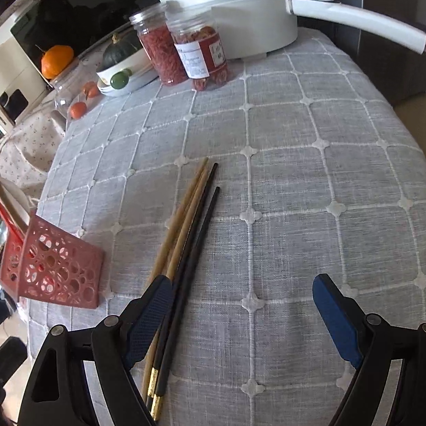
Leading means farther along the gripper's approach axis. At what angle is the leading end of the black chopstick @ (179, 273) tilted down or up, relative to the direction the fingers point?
55 deg up.
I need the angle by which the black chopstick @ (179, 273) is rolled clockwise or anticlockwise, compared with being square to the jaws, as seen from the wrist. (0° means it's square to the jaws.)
16 deg clockwise.
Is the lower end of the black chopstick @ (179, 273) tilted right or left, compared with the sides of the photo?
Left.
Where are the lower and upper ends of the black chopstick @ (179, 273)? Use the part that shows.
(153, 385) and (216, 163)
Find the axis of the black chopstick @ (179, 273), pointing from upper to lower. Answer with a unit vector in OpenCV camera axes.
(-0.28, 0.90, -0.33)
